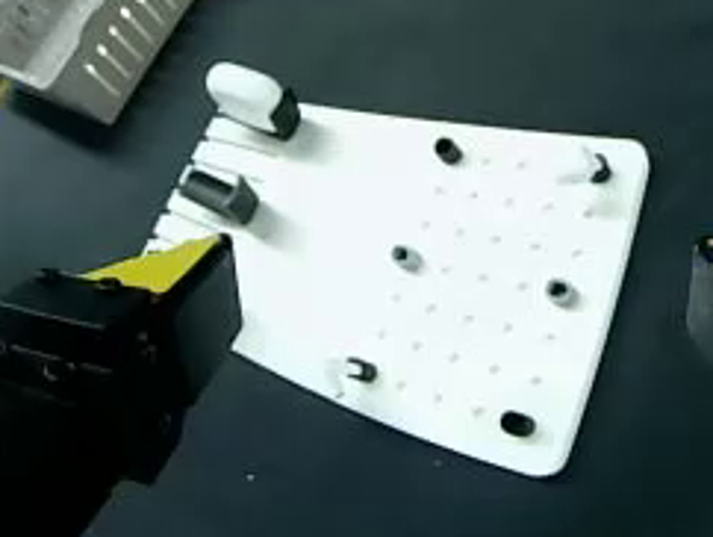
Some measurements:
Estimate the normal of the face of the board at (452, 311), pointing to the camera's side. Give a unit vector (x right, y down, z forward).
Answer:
x=-0.52, y=-0.33, z=-0.79
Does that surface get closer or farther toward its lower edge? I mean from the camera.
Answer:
Closer.
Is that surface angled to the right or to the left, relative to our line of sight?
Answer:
Left.
